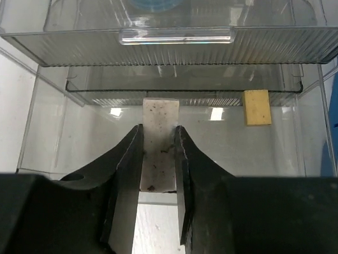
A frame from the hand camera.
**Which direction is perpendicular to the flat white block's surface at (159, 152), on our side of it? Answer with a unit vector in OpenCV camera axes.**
x=0.03, y=0.05, z=-1.00

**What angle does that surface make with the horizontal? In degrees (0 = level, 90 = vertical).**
16 degrees

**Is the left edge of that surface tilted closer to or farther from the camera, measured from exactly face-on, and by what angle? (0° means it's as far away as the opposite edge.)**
0 degrees

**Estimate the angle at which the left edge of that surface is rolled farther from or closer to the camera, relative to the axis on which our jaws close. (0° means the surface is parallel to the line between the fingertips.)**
2 degrees closer

